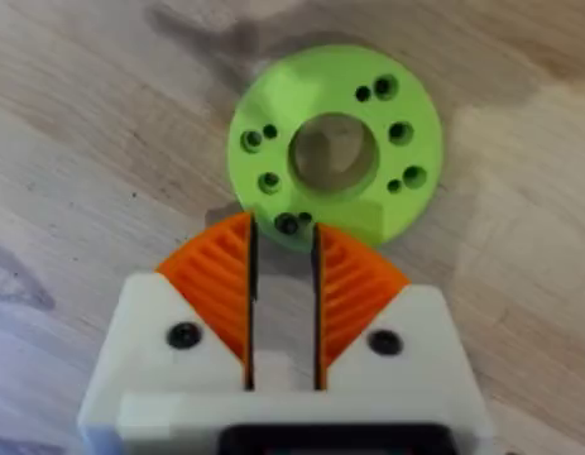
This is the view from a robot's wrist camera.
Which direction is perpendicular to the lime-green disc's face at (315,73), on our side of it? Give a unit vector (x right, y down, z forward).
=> x=-0.04, y=0.27, z=-0.96
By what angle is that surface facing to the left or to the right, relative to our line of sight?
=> 0 deg
